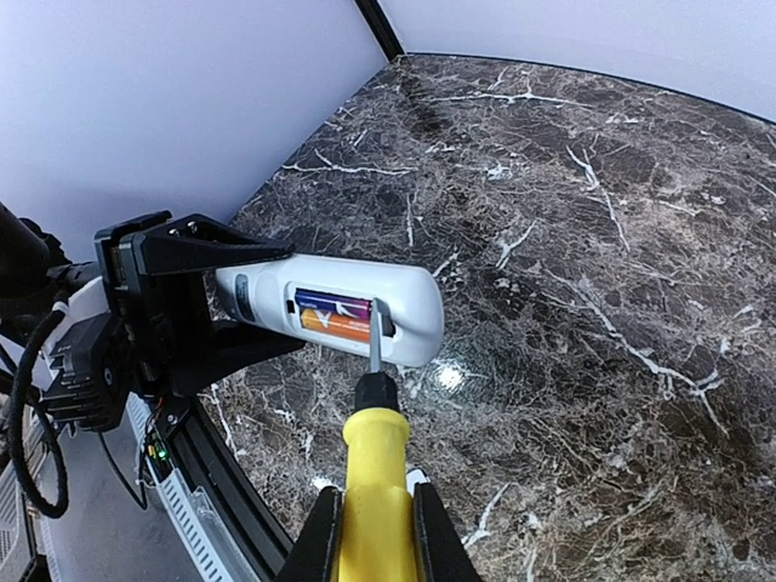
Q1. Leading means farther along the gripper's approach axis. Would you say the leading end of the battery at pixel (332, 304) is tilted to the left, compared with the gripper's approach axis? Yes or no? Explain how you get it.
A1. Ends: left (295, 297); right (370, 310)
Axis, right to left (right, down, forward): [-0.86, -0.12, 0.50]
Fingers: [-0.02, -0.43, 0.90]
Result: yes

